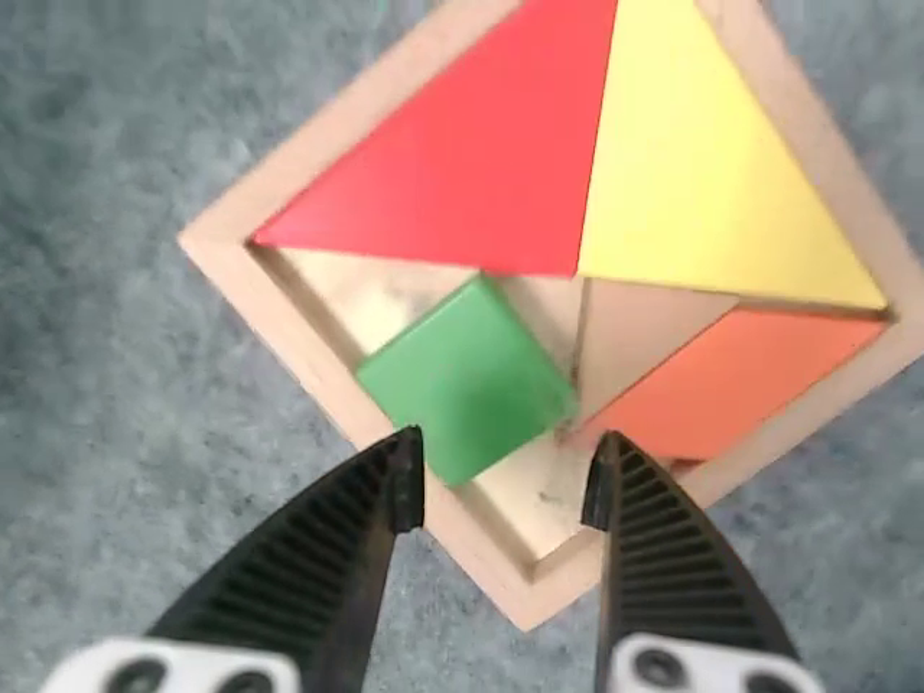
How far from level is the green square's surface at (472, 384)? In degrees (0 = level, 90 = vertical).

3°

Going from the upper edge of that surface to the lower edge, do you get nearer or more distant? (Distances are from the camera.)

more distant

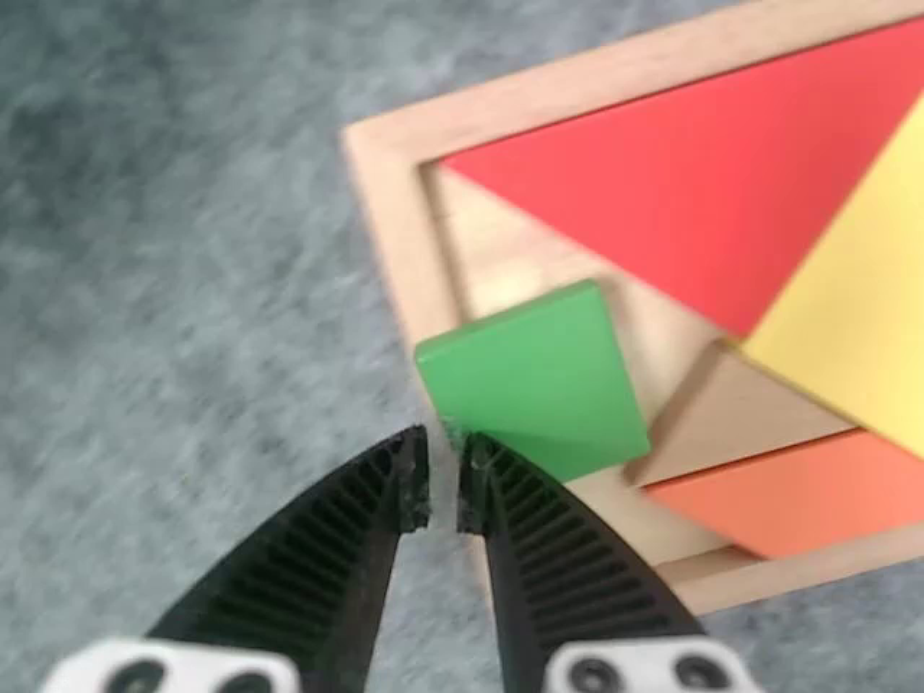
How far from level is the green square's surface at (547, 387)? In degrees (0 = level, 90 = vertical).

3°

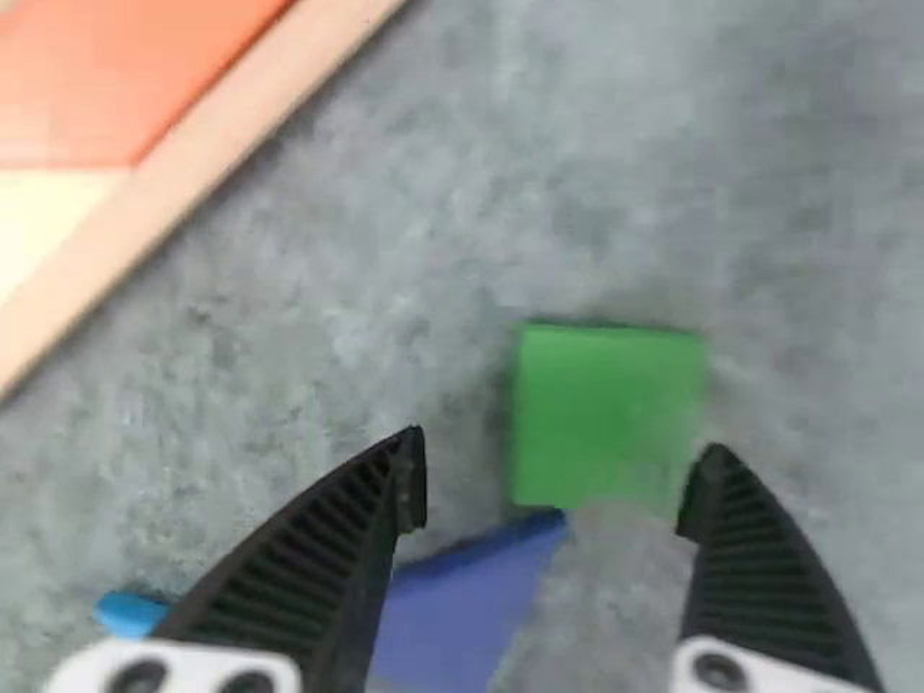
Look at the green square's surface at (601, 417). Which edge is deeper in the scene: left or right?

the right edge

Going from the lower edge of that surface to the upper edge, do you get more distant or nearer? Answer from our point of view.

nearer

